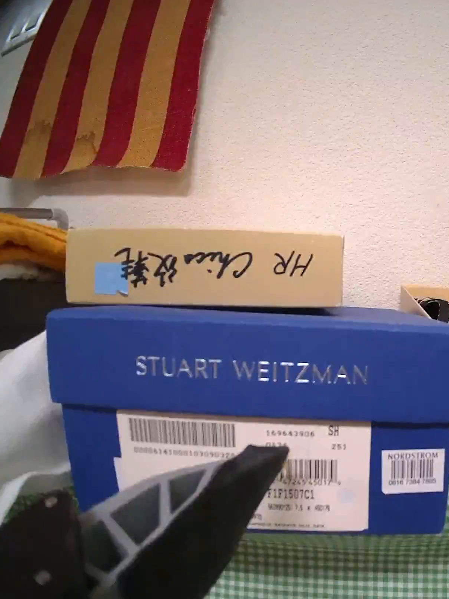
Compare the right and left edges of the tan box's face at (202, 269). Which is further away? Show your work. Normal (right, down, forward): x=-0.26, y=0.08, z=-0.96
Result: left
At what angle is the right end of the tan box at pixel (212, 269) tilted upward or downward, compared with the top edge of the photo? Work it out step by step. Ends: right (342, 274); left (65, 270)
Result: 1 degree down
